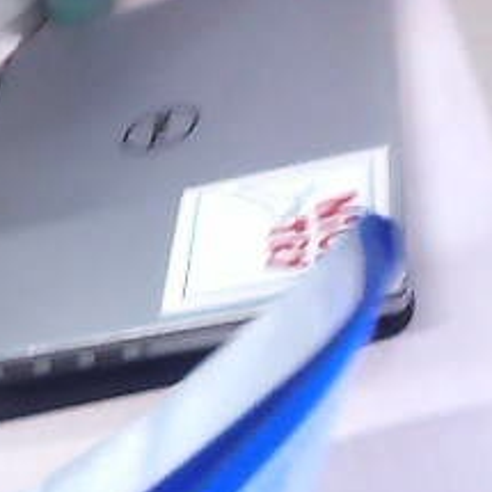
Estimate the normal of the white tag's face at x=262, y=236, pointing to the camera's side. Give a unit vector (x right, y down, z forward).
[-0.24, -0.80, -0.55]
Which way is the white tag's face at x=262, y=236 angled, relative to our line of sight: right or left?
Left.
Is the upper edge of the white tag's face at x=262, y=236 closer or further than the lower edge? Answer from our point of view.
Further.
